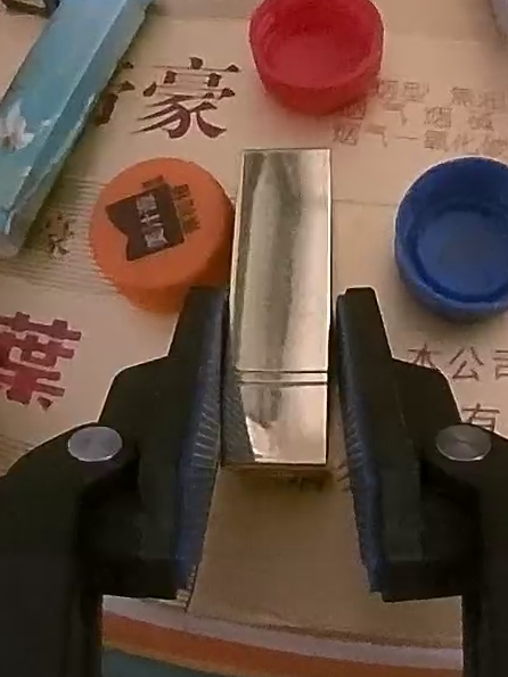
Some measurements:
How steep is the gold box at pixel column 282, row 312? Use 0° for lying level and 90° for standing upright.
2 degrees
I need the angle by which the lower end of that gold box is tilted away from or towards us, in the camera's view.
towards us by 20 degrees
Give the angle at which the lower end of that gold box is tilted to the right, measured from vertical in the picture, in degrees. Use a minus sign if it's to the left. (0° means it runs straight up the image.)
0
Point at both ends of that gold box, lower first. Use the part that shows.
column 281, row 475 and column 284, row 147
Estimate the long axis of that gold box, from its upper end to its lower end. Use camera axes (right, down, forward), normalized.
(-0.03, 0.96, -0.28)
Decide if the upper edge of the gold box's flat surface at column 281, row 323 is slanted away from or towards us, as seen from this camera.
away from us
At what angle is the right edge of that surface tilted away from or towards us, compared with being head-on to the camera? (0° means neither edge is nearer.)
towards us by 5 degrees
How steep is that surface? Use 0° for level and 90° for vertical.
3 degrees
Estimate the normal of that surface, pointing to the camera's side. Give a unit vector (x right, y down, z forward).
(-0.12, -0.28, -0.95)
